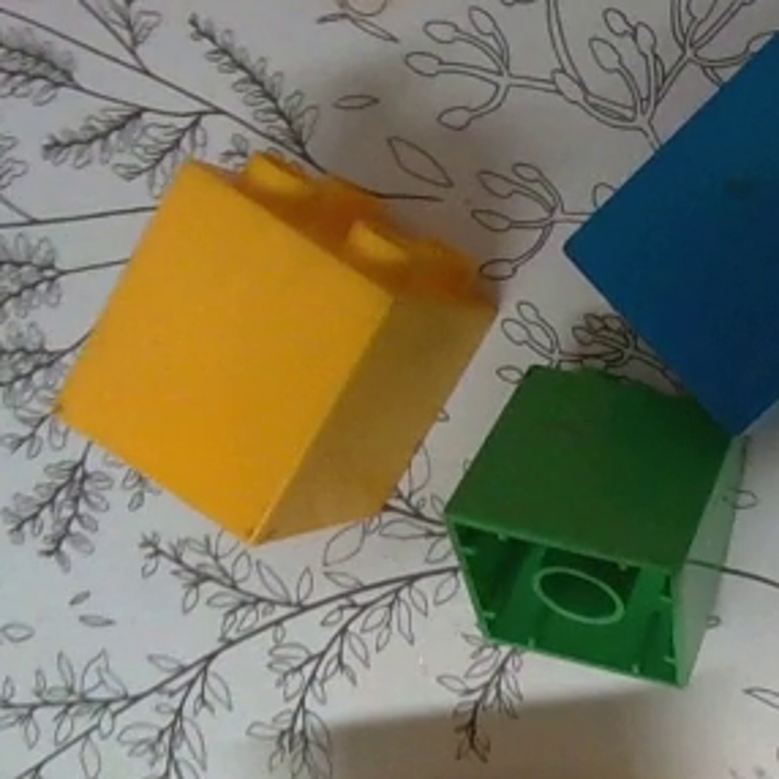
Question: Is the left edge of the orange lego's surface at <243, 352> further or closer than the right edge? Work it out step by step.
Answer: Normal (right, down, forward): [-0.46, 0.02, -0.89]
Result: further

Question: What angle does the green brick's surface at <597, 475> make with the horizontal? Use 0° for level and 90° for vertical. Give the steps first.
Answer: Normal (right, down, forward): [-0.18, -0.69, -0.70]
Up: [-0.47, 0.02, -0.88]
Result: 46°

